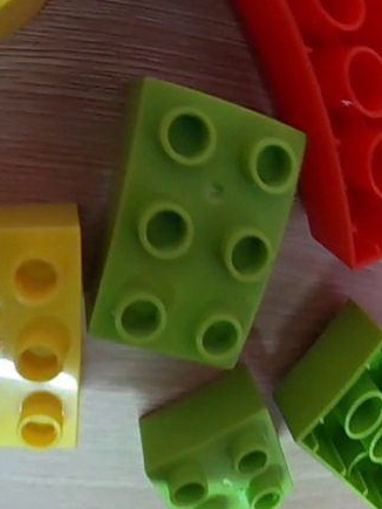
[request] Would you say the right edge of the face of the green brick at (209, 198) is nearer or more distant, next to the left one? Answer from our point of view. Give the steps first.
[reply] Normal (right, down, forward): x=0.20, y=0.31, z=-0.93
Result: More distant
